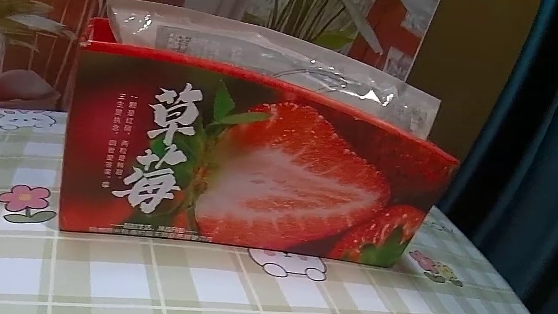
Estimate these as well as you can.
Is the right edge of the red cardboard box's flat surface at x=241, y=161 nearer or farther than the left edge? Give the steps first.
Normal (right, down, forward): (0.35, 0.43, -0.83)
Result: farther
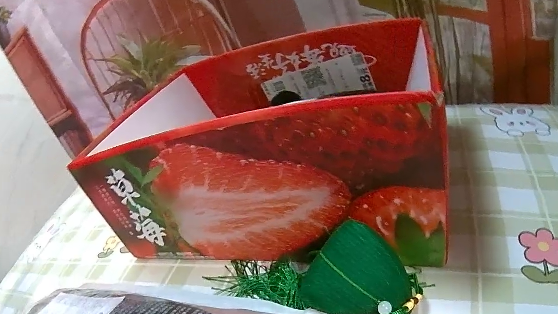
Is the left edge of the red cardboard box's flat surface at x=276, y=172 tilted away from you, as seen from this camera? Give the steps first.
Normal (right, down, forward): (-0.31, 0.54, -0.78)
Result: yes
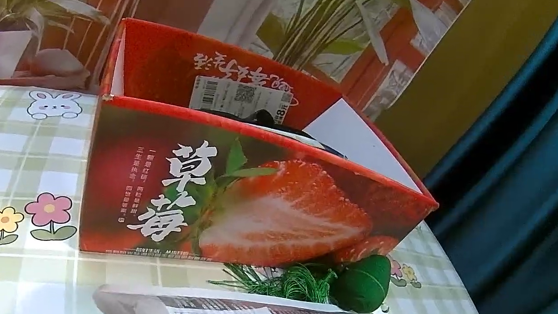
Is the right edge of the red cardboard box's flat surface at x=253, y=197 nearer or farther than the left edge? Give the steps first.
Normal (right, down, forward): (0.30, 0.58, -0.76)
Result: farther
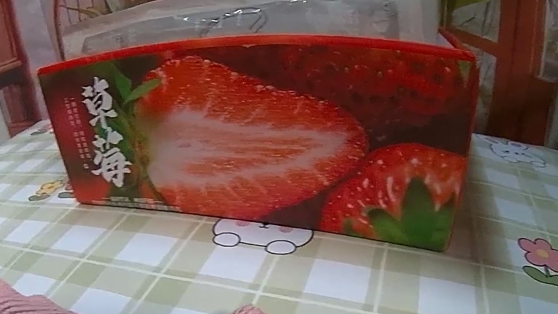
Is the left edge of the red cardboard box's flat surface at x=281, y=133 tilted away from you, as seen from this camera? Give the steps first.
Normal (right, down, forward): (-0.29, 0.40, -0.87)
Result: yes
